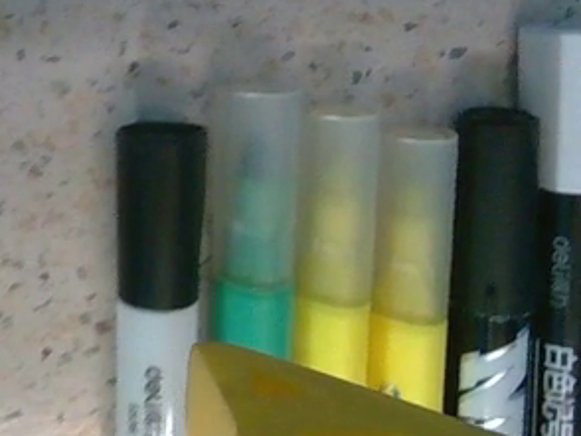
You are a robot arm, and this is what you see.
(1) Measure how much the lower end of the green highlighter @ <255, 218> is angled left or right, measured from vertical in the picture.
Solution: left by 3 degrees
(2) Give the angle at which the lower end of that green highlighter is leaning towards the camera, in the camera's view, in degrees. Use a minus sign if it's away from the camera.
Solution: -19
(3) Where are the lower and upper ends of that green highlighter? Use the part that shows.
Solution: <248, 354> and <261, 87>
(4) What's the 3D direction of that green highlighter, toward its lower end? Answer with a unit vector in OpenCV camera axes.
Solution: [-0.07, 0.95, 0.31]
